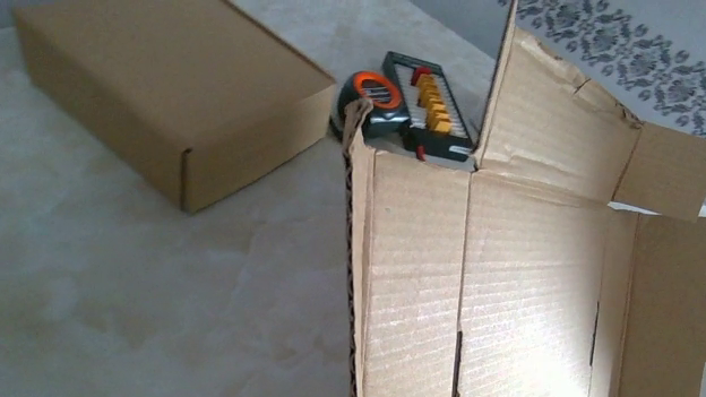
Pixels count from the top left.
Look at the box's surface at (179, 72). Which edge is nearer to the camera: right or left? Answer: Left.
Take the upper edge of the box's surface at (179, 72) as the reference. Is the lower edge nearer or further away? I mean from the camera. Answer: Nearer.
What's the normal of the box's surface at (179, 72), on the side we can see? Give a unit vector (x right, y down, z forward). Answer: (0.32, -0.68, -0.66)
